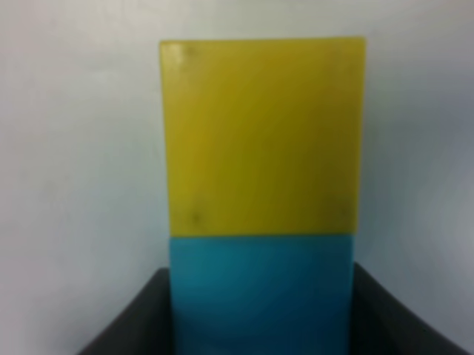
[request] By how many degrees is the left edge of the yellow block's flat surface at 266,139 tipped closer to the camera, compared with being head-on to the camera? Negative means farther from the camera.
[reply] 4
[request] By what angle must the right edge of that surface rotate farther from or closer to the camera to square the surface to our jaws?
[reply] 0°
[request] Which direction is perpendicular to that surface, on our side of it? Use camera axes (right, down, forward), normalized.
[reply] x=0.00, y=0.21, z=-0.98
